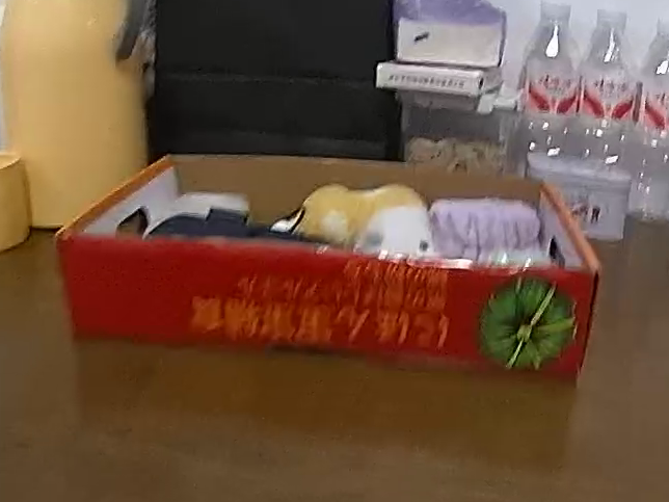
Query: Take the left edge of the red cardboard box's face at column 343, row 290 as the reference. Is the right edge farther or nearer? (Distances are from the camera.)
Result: nearer
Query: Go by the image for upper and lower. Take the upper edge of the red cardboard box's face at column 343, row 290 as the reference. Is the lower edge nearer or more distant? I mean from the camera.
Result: more distant
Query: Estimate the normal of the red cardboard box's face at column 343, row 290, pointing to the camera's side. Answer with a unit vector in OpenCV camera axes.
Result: (-0.15, 0.34, -0.93)
